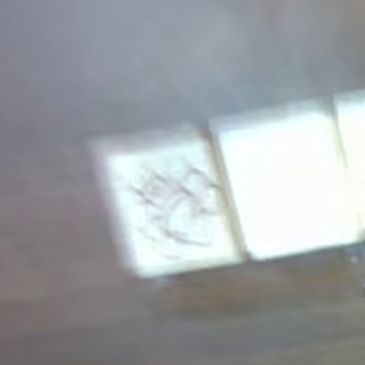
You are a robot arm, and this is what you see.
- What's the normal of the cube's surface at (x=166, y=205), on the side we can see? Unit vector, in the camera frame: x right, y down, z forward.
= [-0.61, 0.09, -0.79]
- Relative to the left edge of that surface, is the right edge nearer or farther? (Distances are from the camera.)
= nearer
